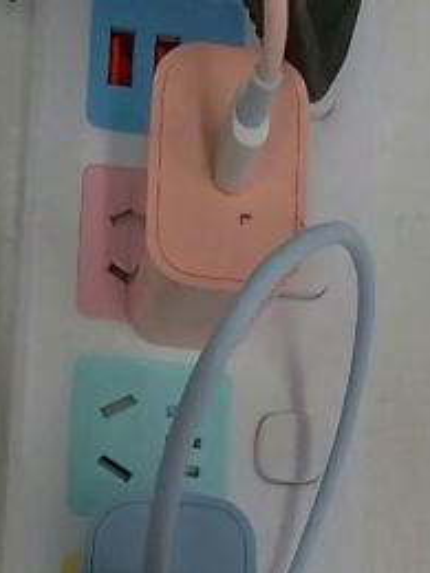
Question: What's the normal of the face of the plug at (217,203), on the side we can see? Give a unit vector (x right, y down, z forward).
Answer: (0.07, -0.26, -0.96)

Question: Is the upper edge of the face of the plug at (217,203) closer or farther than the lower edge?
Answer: farther

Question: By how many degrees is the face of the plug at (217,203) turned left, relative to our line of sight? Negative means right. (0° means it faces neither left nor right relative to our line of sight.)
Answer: -4

